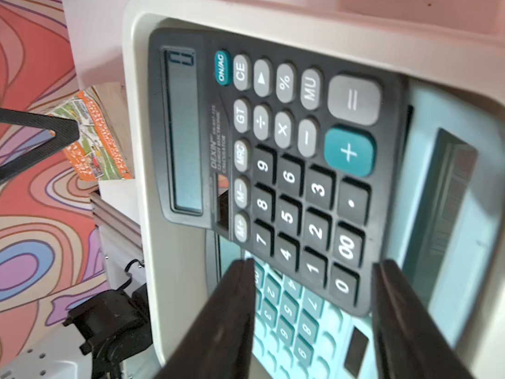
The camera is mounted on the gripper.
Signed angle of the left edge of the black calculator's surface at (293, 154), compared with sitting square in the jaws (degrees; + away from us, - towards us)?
32
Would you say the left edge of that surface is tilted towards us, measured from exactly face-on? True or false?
false
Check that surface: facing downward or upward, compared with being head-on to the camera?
downward
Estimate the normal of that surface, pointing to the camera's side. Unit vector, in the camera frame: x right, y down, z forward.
[-0.68, 0.39, -0.62]
